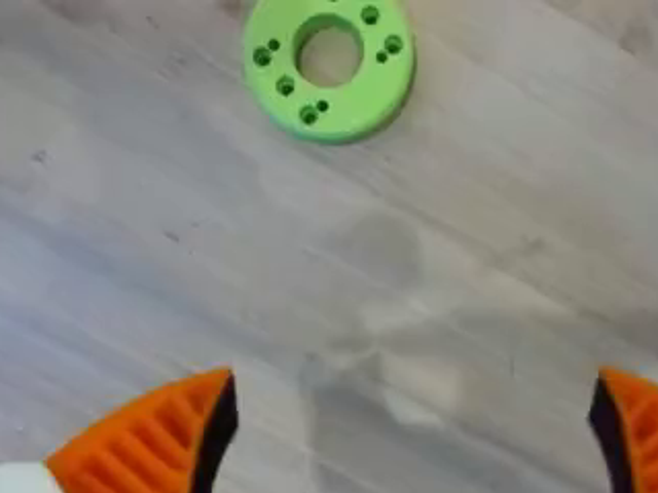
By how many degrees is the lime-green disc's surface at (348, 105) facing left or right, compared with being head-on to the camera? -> 4 degrees left
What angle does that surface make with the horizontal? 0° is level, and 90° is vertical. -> 1 degree
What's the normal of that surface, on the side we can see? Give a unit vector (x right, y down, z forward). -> [-0.09, -0.06, -0.99]
